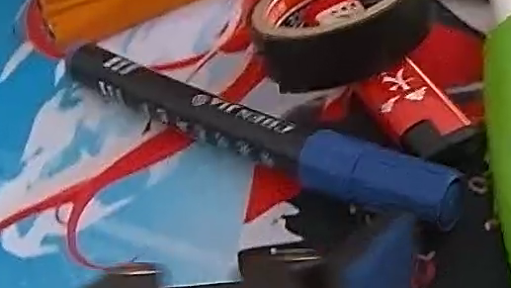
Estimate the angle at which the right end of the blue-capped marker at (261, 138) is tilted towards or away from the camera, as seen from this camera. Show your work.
Ends: right (460, 209); left (67, 57)
Axis, left to right (right, down, forward): x=0.74, y=0.28, z=-0.61
Result: towards by 41 degrees
